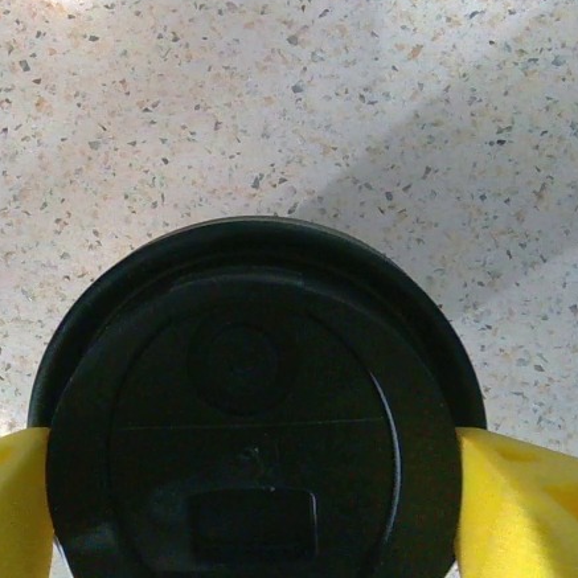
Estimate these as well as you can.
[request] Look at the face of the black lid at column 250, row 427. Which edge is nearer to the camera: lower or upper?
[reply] upper
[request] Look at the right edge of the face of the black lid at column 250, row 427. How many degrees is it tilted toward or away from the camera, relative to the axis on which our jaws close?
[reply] toward by 2 degrees
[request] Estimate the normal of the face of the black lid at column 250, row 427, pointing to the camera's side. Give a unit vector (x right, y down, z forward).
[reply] [0.04, 0.09, -1.00]
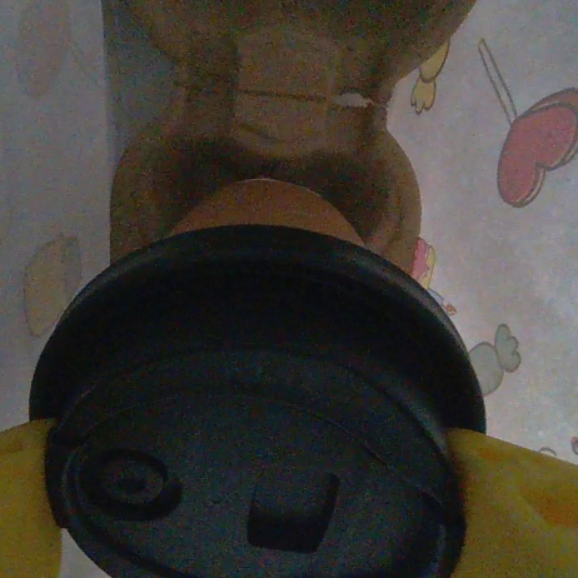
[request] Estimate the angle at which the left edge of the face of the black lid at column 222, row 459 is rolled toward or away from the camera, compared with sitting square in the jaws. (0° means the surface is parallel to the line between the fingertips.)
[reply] away by 3 degrees
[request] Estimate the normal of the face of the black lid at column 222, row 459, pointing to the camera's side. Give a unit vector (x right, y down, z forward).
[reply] [0.00, 0.50, -0.87]
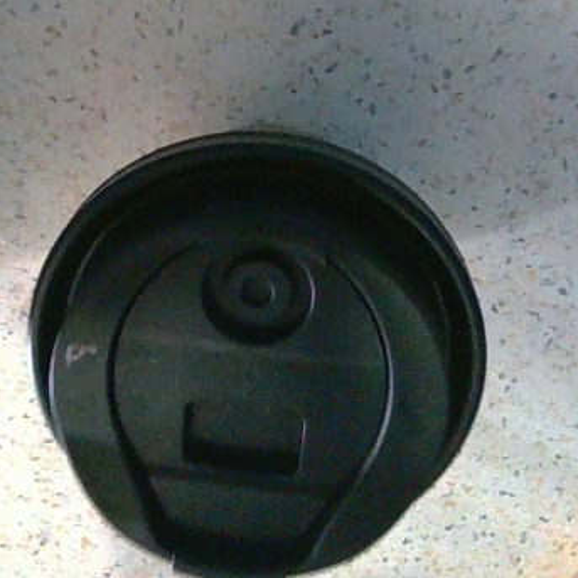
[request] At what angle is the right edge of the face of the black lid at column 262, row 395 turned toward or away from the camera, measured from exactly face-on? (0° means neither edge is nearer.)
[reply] toward by 3 degrees
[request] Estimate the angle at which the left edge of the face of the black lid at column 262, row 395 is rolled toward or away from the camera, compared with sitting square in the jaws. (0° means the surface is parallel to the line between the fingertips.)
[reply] away by 2 degrees
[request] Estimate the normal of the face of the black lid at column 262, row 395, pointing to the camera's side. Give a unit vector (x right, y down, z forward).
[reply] [-0.01, 0.38, -0.92]
